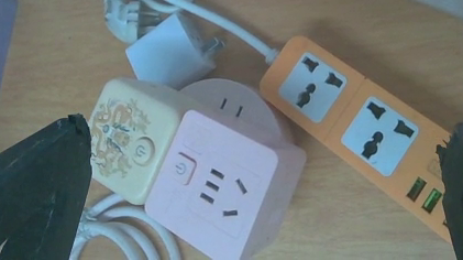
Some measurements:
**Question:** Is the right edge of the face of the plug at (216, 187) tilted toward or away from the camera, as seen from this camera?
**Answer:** toward

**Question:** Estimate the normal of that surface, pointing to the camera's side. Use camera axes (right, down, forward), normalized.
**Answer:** [-0.36, -0.03, -0.93]

